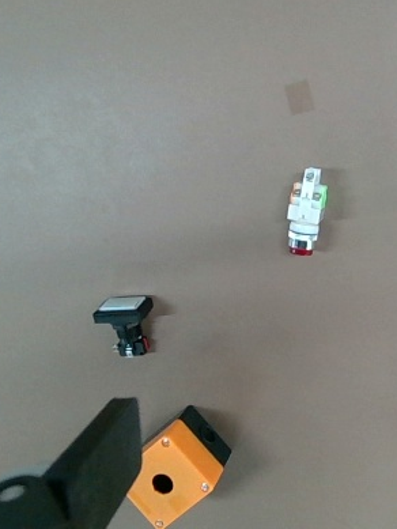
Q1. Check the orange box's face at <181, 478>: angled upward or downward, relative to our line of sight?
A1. Downward

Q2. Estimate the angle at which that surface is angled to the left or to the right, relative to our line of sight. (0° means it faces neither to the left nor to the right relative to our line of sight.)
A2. To the left by 24°

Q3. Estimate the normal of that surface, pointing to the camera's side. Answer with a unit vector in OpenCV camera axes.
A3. (-0.35, 0.20, -0.91)

